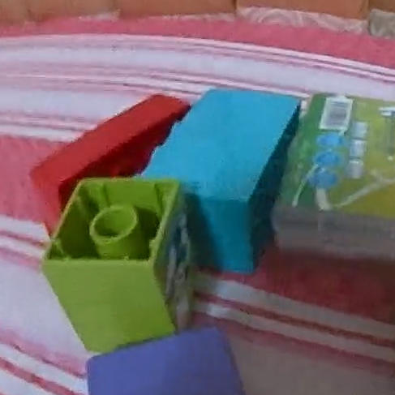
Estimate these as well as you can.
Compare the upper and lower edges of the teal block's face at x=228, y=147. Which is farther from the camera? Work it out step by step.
Normal (right, down, forward): (-0.13, -0.76, -0.64)
Result: upper
